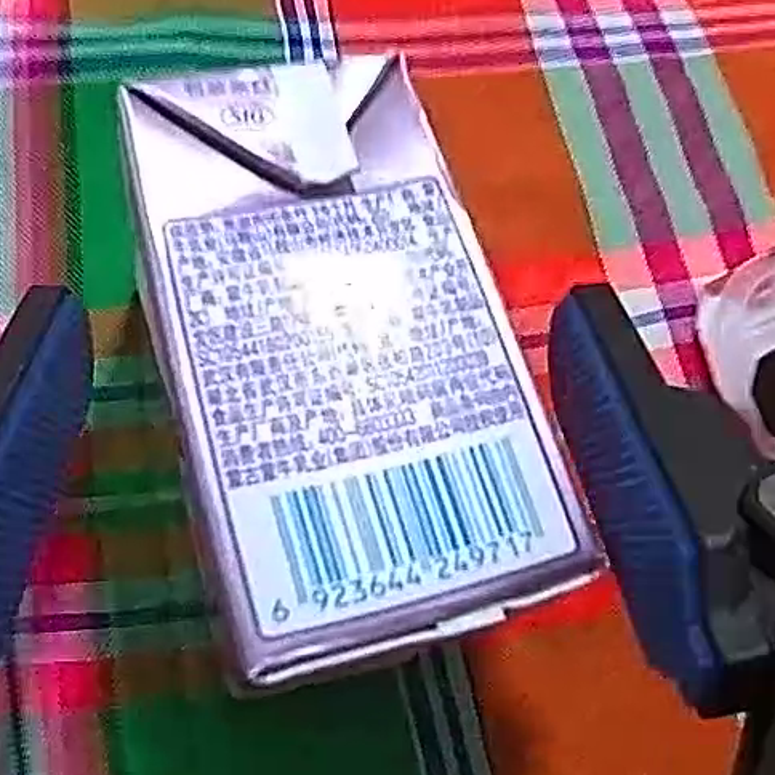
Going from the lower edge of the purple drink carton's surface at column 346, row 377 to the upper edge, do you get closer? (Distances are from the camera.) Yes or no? No.
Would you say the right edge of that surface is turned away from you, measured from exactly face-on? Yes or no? Yes.
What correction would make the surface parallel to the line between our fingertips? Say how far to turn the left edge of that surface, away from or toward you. Turn it away from me by 7°.
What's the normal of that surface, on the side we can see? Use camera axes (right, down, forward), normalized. (0.19, -0.36, -0.92)
